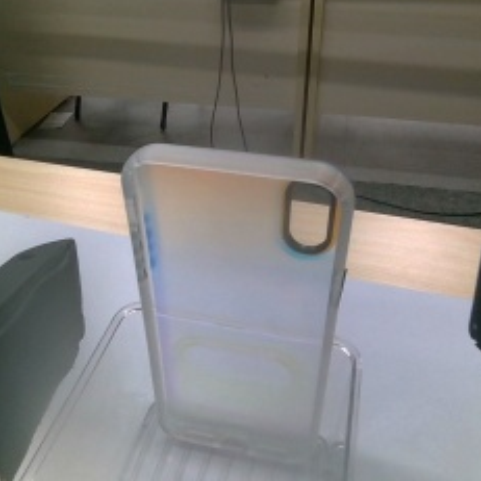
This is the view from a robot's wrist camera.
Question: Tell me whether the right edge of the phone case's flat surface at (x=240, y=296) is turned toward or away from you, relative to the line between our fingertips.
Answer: toward

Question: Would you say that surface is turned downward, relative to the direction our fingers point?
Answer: yes

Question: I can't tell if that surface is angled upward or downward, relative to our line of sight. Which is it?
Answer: down

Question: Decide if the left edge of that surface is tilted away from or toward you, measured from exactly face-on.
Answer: away

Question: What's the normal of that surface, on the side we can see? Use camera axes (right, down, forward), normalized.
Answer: x=-0.21, y=0.61, z=-0.77

